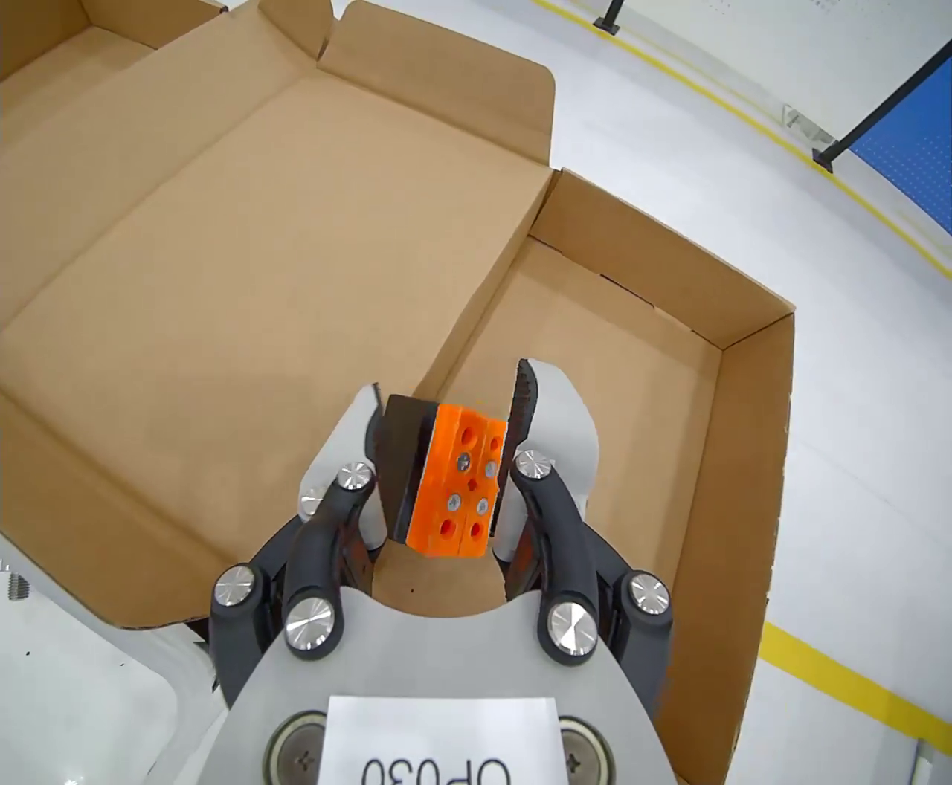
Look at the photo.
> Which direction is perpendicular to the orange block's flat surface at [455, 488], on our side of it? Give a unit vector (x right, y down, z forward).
[0.55, -0.01, -0.83]
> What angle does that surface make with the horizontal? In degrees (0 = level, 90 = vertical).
30°
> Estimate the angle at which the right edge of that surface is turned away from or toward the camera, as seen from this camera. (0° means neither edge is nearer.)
away by 31°
